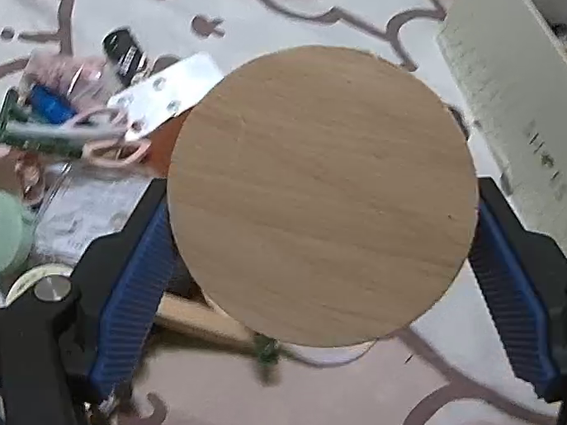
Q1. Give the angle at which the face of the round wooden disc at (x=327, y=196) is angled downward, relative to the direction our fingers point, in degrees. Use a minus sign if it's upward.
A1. -22

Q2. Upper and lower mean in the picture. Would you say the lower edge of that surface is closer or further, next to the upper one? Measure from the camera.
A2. Further.

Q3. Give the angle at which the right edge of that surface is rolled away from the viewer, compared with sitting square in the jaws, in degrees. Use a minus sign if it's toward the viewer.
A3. -5

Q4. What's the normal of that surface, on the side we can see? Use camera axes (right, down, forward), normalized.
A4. (-0.15, 0.17, -0.97)

